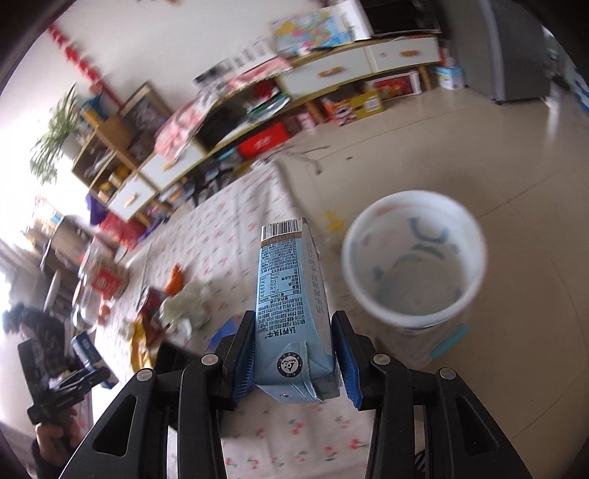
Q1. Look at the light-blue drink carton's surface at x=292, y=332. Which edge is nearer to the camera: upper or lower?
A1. lower

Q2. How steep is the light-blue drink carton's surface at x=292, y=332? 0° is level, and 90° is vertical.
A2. 15 degrees

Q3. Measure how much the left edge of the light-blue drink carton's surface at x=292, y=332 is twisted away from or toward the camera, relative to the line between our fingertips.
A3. away by 16 degrees

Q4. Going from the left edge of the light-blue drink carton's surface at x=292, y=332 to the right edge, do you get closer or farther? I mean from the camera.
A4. closer

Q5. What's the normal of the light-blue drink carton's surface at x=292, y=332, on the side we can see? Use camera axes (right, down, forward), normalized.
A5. (-0.28, -0.74, -0.61)

